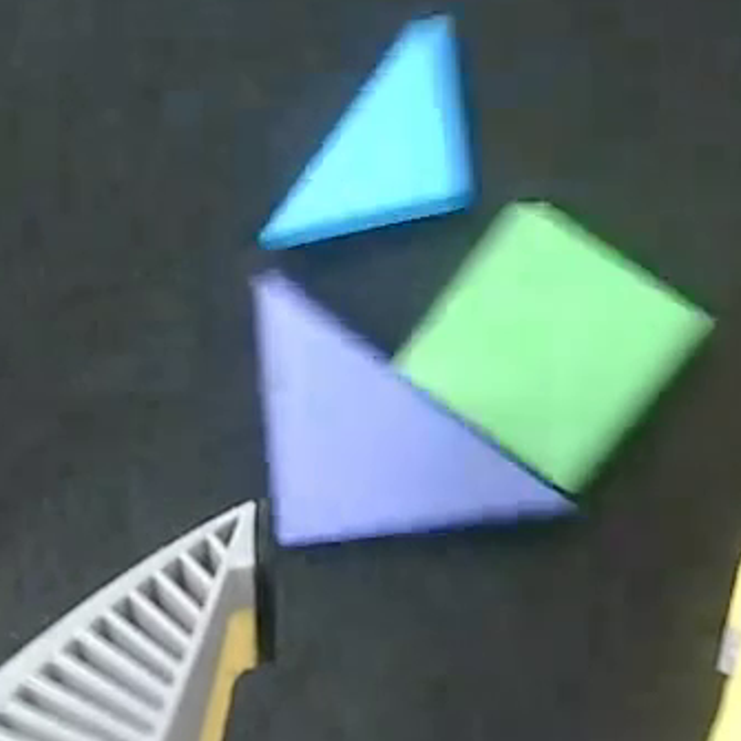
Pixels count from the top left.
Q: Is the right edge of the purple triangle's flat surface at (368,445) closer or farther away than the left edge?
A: closer
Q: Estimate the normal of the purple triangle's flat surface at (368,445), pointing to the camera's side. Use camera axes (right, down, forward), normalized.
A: [-0.17, -0.18, -0.97]
